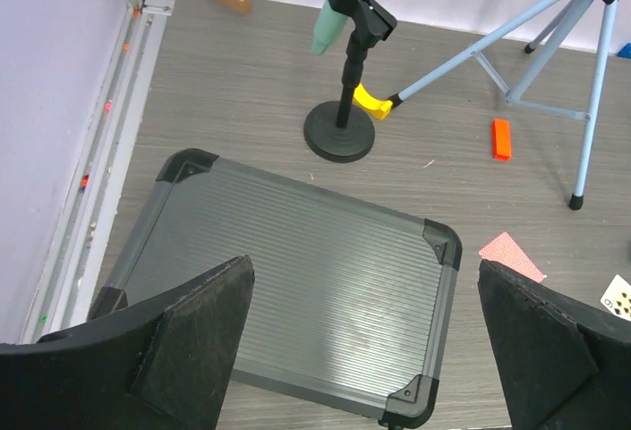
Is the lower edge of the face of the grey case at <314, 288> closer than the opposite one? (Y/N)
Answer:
Y
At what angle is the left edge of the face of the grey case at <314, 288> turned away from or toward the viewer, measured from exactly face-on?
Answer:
2 deg toward the viewer
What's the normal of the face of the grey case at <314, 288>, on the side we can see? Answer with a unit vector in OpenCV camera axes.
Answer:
x=0.03, y=-0.33, z=-0.94
